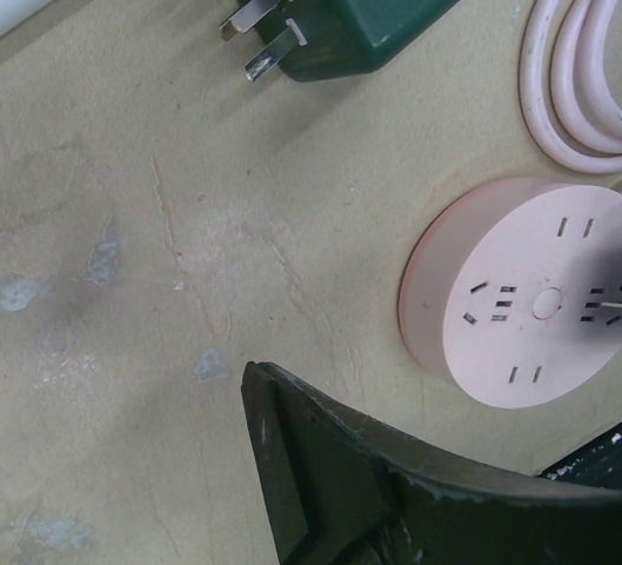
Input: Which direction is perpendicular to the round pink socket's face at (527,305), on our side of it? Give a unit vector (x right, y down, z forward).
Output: x=0.47, y=0.30, z=-0.83
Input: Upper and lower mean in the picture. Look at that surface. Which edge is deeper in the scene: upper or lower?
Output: lower
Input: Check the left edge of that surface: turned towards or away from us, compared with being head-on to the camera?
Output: towards
